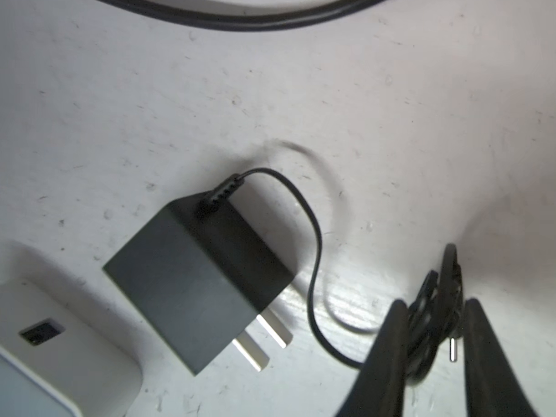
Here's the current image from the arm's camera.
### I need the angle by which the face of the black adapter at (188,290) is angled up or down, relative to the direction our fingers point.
up by 26°

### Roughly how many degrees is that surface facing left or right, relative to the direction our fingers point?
0°

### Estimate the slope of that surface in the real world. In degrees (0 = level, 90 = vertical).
1°

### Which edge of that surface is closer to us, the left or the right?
right

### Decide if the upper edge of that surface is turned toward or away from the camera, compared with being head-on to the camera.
toward

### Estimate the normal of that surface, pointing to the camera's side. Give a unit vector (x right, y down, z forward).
[-0.44, 0.19, -0.88]

